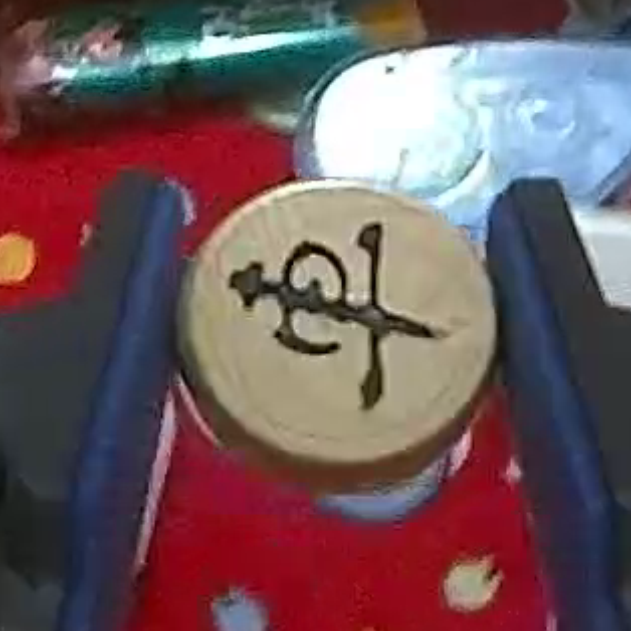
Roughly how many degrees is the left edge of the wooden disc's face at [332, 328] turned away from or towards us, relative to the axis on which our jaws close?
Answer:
away from us by 1 degree
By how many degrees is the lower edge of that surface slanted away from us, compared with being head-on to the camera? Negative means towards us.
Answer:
-12
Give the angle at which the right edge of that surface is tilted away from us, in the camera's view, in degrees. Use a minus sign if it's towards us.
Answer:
1
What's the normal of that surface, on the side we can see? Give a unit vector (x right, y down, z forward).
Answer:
(0.00, -0.21, -0.98)
